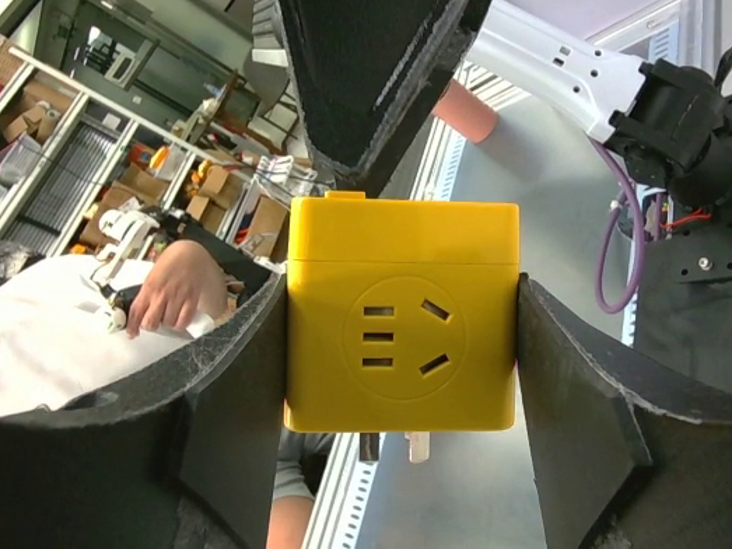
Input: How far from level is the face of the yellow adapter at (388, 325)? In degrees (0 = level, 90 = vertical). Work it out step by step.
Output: Normal (right, down, forward): [-0.02, 0.03, -1.00]
Up: [-0.79, -0.41, -0.45]
Result: 63°
